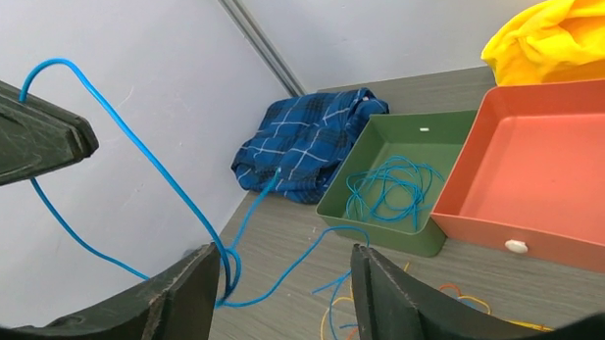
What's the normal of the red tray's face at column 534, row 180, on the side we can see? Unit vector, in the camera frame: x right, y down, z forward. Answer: (-0.59, -0.56, -0.58)
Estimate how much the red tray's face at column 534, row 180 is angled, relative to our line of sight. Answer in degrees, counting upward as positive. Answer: 34
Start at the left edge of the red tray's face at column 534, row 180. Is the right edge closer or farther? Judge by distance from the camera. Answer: Closer
